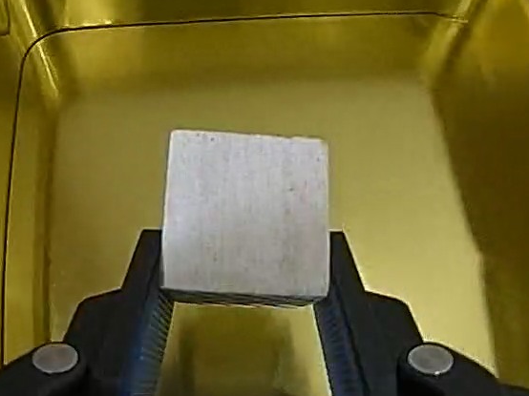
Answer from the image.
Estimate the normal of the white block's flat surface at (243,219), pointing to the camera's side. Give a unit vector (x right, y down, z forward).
[0.06, -0.27, -0.96]
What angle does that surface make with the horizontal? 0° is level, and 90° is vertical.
4°.
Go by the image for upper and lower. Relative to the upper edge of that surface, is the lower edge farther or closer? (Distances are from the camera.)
Closer.
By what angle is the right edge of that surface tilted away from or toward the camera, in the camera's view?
2° away.
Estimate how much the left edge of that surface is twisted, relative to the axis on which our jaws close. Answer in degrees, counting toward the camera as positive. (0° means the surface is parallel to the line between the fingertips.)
1
